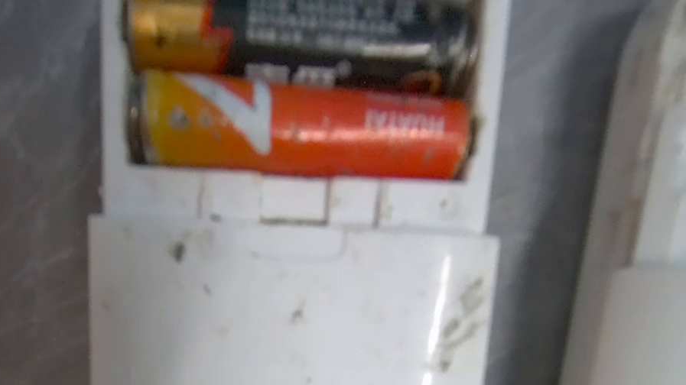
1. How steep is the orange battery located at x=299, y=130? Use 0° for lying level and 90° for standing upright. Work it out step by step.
Ends: right x=470, y=149; left x=129, y=112
Axis, left to right (right, down, forward): [0.98, 0.12, 0.14]
Up: [-0.11, -0.25, -0.96]
Result: 16 degrees
